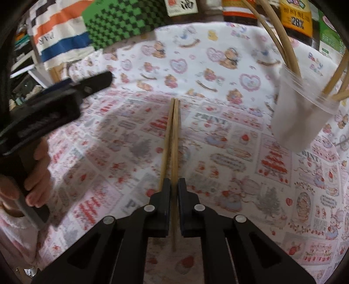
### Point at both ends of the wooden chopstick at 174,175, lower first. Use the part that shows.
173,251 and 175,98

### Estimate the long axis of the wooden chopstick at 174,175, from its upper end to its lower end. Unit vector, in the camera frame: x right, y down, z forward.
[-0.01, 0.77, -0.63]

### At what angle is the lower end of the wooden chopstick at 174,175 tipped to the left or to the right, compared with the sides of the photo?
Left by 1°.

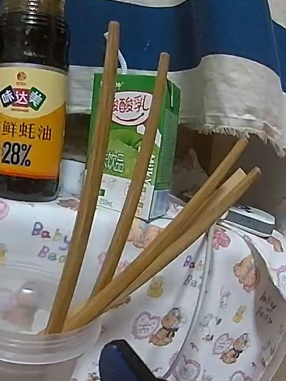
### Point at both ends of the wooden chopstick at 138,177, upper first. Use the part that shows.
165,52 and 95,300

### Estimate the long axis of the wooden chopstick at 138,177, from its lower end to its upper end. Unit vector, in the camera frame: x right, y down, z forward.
[0.31, -0.93, -0.17]

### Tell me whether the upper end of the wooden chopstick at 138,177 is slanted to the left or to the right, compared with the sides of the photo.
Right.

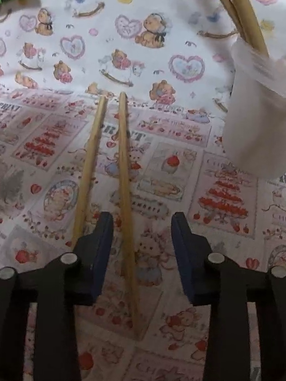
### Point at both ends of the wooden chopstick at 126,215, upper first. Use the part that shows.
121,91 and 136,336

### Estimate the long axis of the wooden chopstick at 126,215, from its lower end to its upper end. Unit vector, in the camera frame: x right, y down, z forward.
[-0.09, -0.85, 0.52]

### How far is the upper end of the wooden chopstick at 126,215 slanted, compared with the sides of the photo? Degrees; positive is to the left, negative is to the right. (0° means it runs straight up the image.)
3

